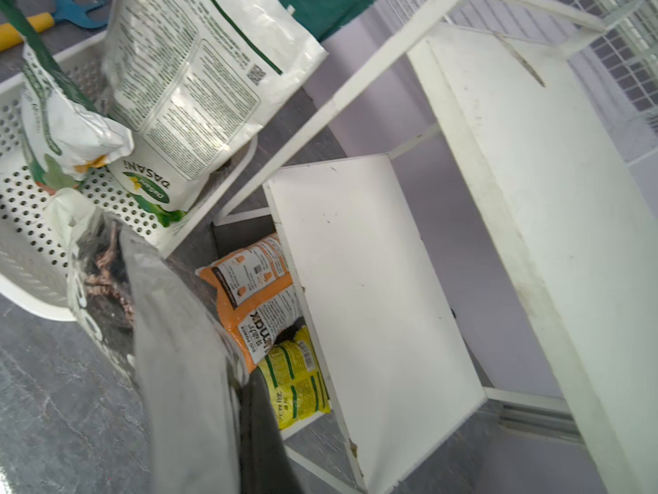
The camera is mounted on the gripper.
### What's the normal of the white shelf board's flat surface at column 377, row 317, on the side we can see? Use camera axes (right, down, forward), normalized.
x=0.63, y=-0.26, z=-0.73

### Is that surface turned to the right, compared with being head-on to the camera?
Yes.

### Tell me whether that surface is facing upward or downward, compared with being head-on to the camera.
Up.

